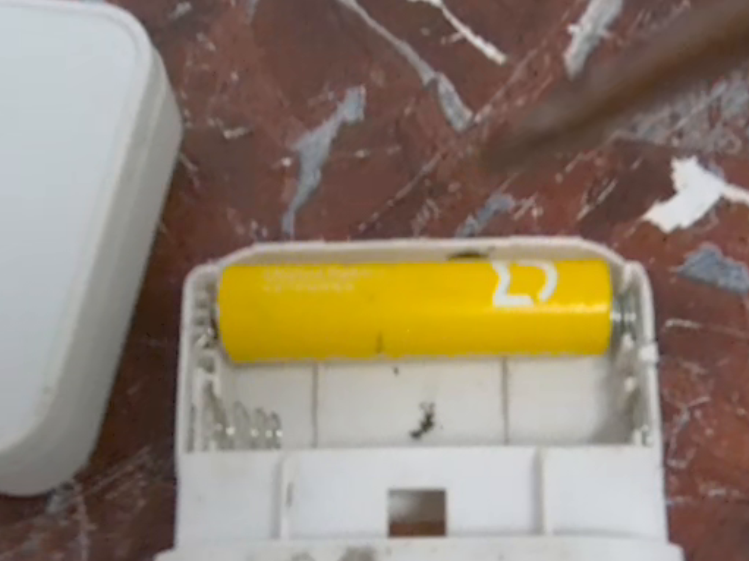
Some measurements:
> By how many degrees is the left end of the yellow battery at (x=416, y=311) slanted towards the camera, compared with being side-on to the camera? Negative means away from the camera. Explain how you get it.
Ends: left (x=217, y=317); right (x=614, y=304)
Axis, right to left (right, down, forward): x=-0.99, y=0.04, z=0.12
Result: -5
